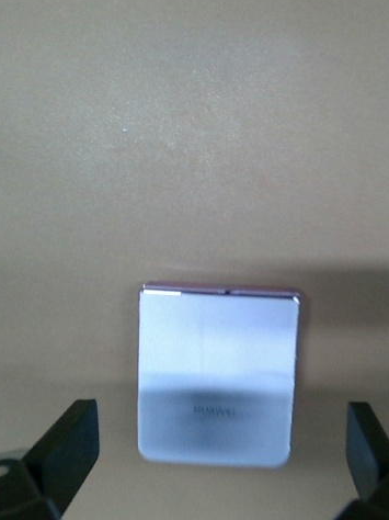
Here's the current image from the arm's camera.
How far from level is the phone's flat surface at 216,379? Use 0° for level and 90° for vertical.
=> 2 degrees
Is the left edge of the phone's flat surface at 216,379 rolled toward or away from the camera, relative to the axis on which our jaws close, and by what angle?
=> 2 degrees away from the camera
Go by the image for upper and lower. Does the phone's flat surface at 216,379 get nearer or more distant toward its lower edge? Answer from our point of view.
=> More distant
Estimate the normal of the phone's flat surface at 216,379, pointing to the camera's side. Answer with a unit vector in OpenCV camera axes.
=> [-0.16, 0.11, -0.98]
